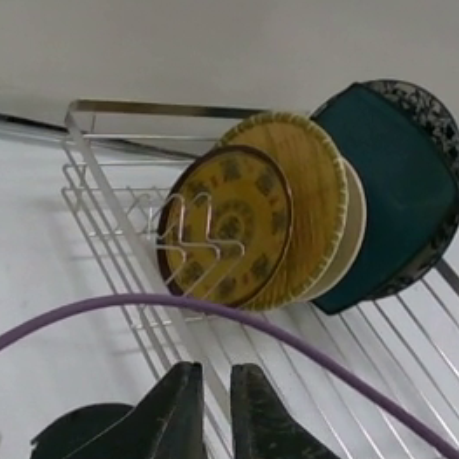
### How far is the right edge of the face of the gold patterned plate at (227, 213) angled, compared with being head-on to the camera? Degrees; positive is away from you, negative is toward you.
-35

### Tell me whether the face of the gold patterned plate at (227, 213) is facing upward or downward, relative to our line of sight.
upward

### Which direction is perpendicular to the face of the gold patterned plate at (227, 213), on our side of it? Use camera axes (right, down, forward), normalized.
(-0.56, -0.20, -0.80)

